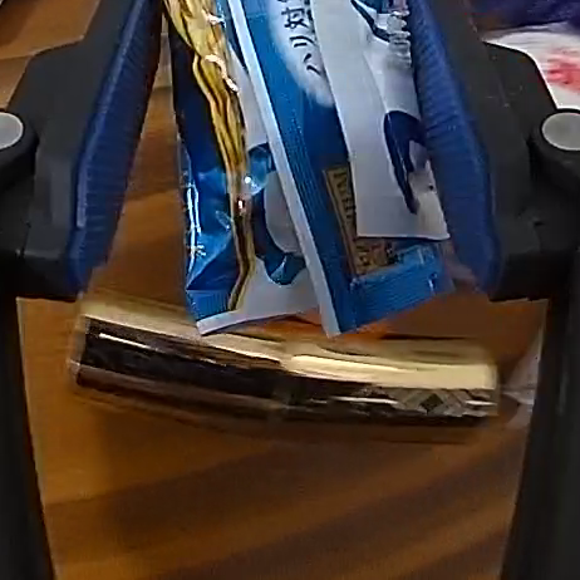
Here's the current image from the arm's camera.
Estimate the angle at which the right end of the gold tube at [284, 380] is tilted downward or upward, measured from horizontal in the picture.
7 deg downward

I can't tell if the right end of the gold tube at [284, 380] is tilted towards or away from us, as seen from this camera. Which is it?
away from us

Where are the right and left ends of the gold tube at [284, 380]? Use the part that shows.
[499, 393] and [72, 339]

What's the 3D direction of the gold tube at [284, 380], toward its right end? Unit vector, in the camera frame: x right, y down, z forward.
[0.96, 0.17, 0.22]

